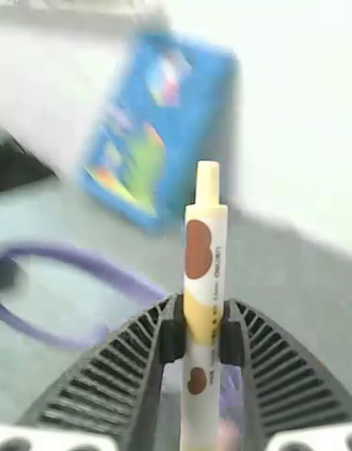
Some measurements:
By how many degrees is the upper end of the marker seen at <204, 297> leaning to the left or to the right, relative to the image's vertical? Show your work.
Ends: upper <207, 161>; lower <200, 450>
Result: Right by 1°
